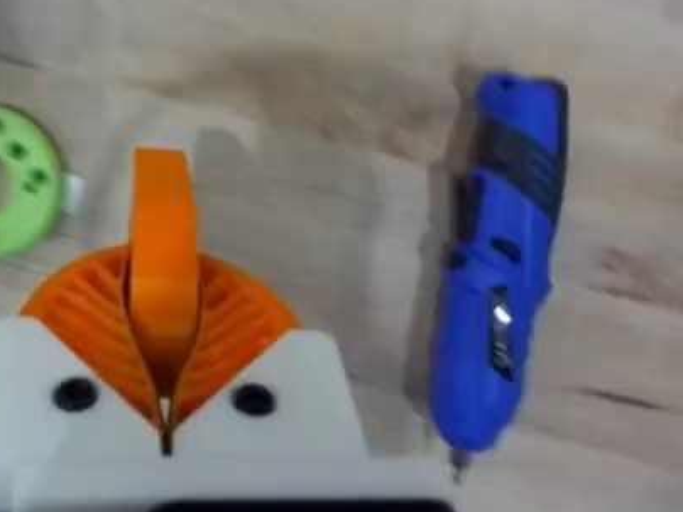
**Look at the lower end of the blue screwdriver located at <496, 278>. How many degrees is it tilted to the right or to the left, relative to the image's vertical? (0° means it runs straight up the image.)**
11° to the left

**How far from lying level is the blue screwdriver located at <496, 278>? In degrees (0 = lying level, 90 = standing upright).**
4°

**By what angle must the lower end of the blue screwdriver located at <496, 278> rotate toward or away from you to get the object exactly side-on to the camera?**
turn it 7° toward me

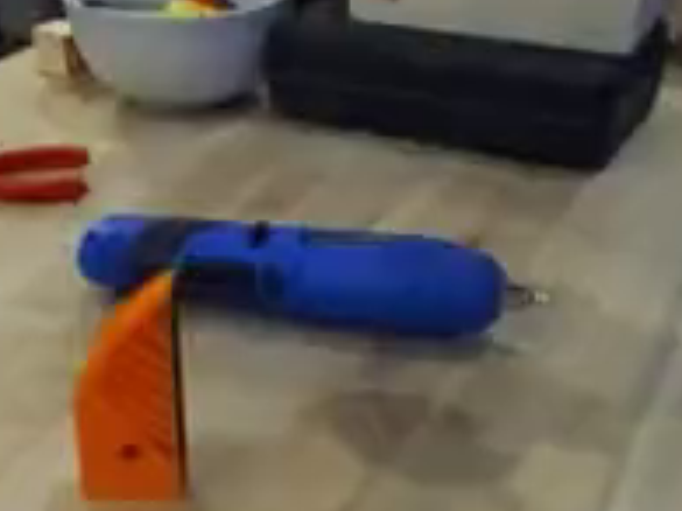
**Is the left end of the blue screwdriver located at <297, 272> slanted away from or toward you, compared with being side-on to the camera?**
away from me

